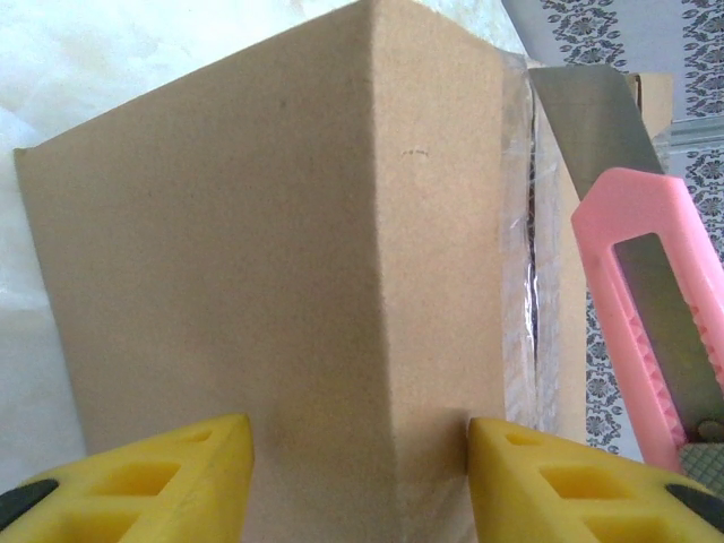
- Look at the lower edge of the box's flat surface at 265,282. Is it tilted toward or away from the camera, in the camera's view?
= Away from the camera
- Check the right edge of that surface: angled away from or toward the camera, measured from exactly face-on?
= Toward the camera
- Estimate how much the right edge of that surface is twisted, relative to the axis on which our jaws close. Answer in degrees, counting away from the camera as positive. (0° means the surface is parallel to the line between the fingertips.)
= -38
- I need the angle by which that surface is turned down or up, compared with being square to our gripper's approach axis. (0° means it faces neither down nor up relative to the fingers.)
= 12° up
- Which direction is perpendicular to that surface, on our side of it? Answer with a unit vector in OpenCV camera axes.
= [-0.61, 0.18, -0.77]
